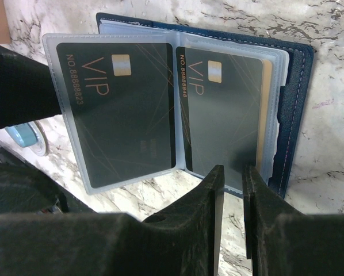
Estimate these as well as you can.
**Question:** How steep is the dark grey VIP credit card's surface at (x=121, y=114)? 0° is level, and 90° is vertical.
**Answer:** 72 degrees

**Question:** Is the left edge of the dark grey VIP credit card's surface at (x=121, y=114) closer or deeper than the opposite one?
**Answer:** closer

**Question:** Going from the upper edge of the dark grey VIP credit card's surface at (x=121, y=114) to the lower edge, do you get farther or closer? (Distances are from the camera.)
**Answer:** farther

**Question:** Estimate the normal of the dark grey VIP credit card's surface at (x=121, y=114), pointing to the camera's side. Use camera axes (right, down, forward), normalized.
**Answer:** (0.46, 0.37, -0.81)

